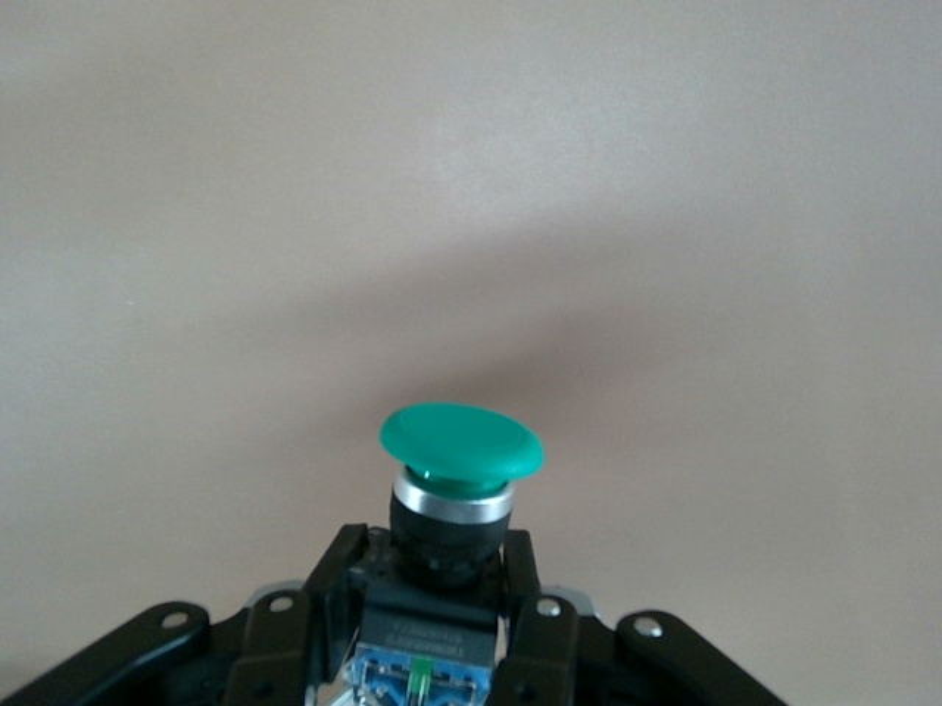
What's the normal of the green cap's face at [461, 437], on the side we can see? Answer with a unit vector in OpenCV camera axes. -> x=0.08, y=-0.94, z=-0.34
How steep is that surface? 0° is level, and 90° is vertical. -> 85 degrees
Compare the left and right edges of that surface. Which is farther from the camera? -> The right edge
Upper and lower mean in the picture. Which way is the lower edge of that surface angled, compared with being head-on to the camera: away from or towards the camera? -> Towards the camera
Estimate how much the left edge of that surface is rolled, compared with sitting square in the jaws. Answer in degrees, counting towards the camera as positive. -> 5
